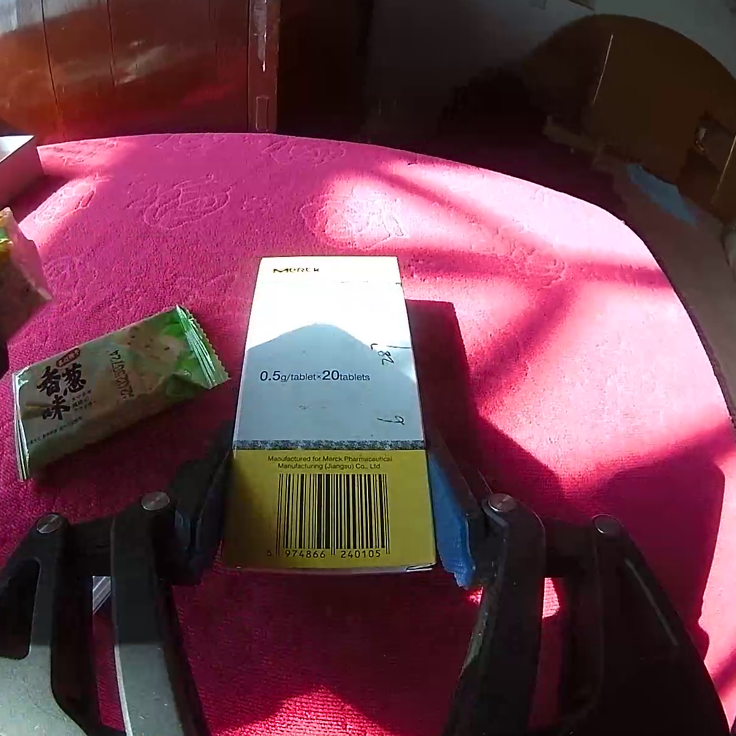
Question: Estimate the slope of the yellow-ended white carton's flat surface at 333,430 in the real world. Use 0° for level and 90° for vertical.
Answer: 4 degrees

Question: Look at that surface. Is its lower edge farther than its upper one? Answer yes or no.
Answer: no

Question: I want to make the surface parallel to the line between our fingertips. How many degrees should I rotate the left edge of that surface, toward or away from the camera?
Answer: turn it 1 degree toward the camera

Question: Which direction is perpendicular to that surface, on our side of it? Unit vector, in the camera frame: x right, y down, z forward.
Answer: x=0.08, y=-0.57, z=-0.82

